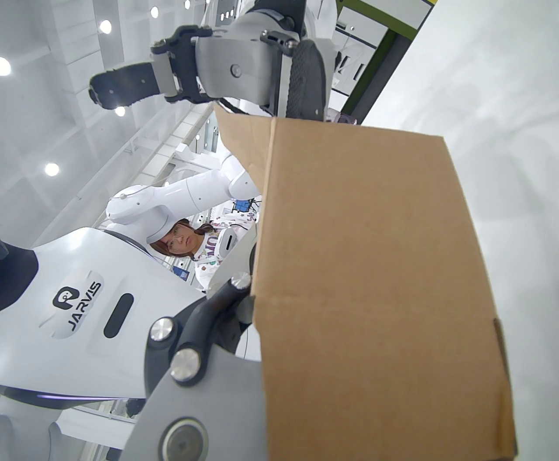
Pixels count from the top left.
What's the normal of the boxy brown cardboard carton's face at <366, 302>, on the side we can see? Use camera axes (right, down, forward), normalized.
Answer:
x=0.07, y=-0.40, z=-0.91
